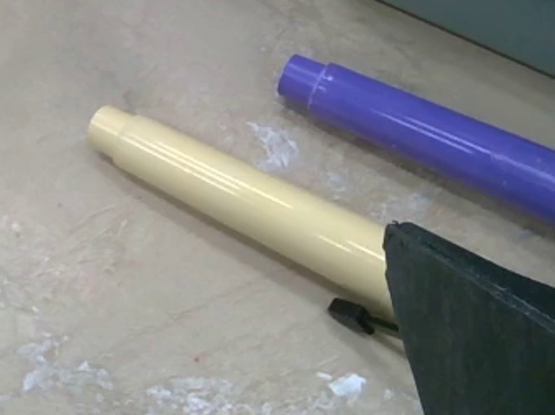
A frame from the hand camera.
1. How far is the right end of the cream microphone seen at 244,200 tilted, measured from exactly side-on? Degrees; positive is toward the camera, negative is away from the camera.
15
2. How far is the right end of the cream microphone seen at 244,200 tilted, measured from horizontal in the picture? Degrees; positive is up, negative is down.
-27
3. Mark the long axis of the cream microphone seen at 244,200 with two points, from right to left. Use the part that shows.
408,284 and 90,121
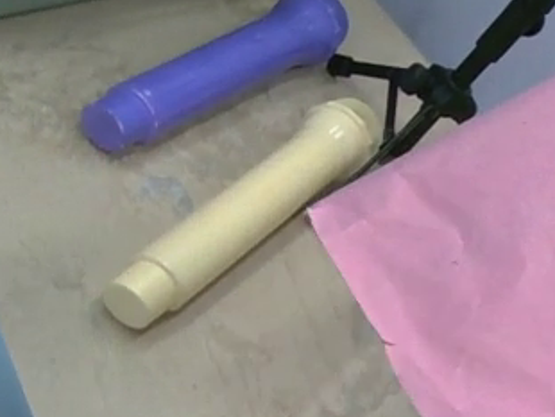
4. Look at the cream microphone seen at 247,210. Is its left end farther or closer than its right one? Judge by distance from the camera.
closer
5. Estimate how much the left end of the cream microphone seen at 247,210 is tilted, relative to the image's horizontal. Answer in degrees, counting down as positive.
39
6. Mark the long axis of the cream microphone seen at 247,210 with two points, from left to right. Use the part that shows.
115,317 and 372,110
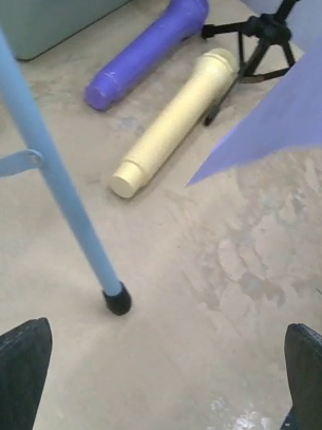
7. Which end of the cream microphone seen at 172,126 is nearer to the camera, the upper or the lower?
the lower end
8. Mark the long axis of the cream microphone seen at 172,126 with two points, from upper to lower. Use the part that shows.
230,53 and 117,195
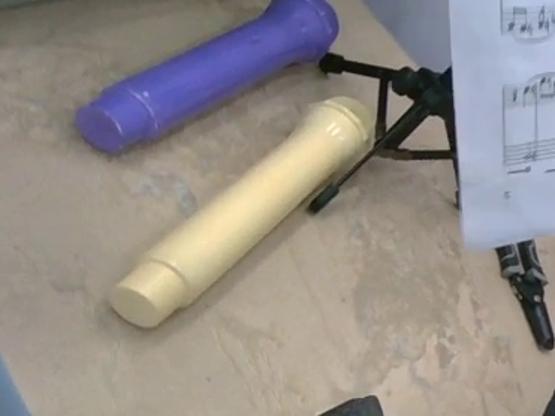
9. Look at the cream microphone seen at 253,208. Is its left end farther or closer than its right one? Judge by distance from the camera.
closer
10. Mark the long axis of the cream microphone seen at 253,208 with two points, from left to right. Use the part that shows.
127,320 and 366,107
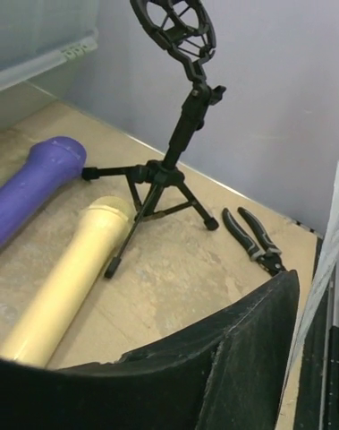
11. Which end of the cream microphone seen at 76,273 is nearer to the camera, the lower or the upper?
the lower end
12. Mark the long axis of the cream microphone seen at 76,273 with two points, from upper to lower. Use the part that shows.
120,197 and 21,364
